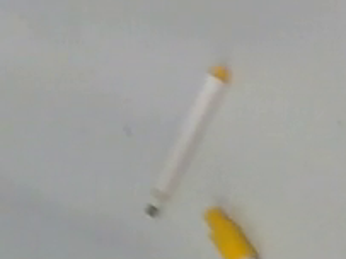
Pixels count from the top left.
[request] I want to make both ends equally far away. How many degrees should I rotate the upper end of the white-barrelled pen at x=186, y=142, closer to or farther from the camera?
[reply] Turn it 7 degrees farther from the camera.
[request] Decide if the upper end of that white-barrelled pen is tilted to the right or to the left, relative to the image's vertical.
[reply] To the right.
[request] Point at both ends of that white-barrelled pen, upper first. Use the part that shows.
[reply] x=224, y=66 and x=149, y=215
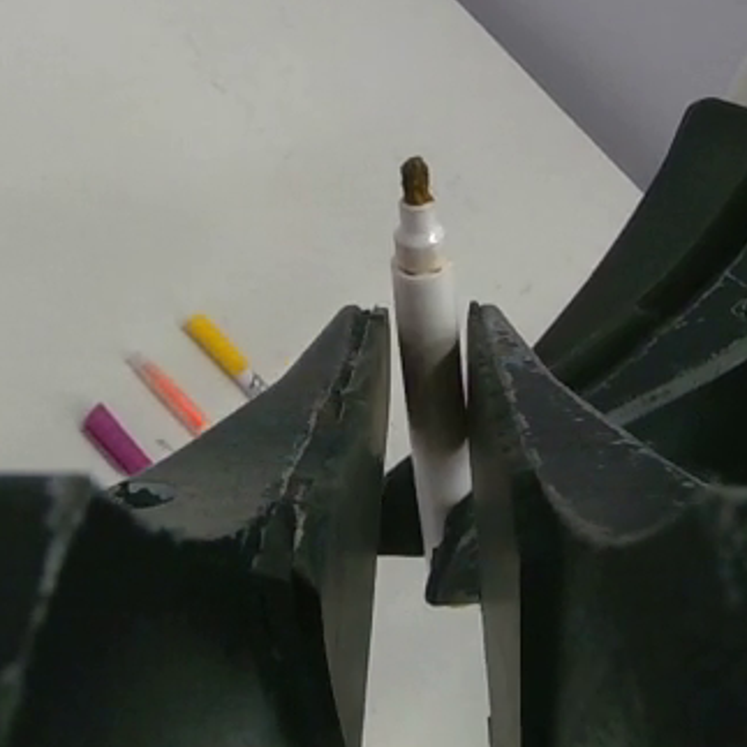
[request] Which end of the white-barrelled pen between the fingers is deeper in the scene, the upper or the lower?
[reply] The lower end.
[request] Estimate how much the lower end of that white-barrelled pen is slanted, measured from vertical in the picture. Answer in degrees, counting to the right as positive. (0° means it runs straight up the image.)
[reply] 5
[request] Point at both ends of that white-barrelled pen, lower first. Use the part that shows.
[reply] x=448, y=556 and x=413, y=158
